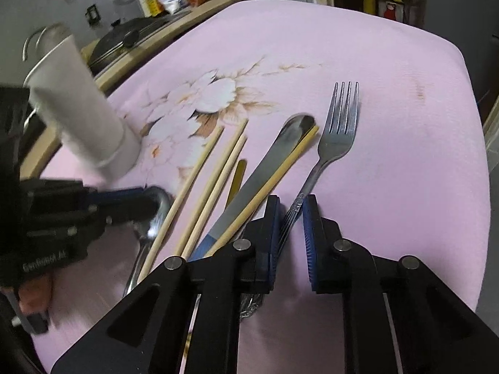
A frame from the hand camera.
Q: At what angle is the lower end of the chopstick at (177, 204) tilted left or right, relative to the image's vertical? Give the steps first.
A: Ends: lower (139, 284); upper (222, 126)
Result: left by 28 deg
